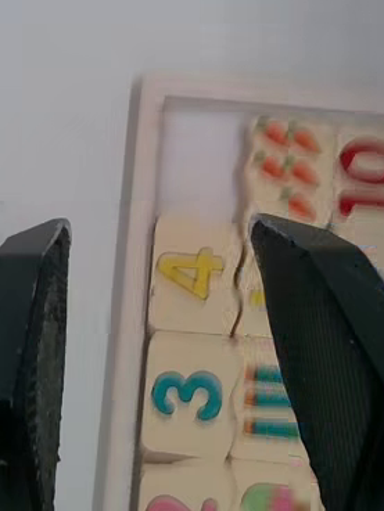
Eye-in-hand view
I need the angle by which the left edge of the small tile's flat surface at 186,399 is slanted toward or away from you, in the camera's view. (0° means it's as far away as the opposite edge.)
4° toward
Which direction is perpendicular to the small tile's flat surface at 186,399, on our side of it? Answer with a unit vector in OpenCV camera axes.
(0.09, -0.04, -1.00)
